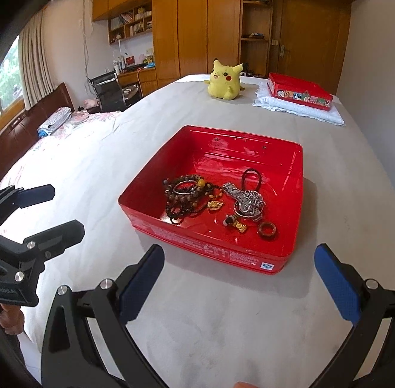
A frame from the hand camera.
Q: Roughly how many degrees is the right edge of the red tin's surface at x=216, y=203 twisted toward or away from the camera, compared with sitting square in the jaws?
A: 2 degrees away from the camera
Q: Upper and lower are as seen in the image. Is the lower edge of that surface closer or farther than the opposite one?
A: closer
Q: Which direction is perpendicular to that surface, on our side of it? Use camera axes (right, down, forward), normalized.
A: x=-0.13, y=-0.66, z=-0.74
